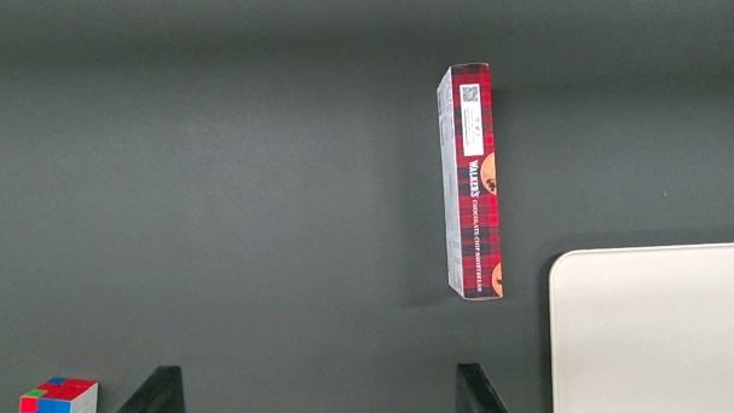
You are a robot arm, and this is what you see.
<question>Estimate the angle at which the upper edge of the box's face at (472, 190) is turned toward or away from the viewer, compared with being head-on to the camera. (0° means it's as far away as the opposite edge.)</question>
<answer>Away by 3 degrees.</answer>
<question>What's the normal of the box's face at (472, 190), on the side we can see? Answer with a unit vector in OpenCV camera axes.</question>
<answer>x=0.00, y=-0.01, z=-1.00</answer>
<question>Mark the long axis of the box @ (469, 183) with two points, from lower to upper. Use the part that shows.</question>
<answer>(479, 298) and (458, 65)</answer>
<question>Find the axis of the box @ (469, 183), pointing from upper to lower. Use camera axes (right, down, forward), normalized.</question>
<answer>x=0.08, y=1.00, z=-0.04</answer>
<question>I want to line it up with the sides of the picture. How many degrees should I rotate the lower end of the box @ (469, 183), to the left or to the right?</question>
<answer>Turn it left by 5 degrees.</answer>
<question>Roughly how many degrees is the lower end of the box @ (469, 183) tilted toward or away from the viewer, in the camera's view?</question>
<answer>Toward by 4 degrees.</answer>
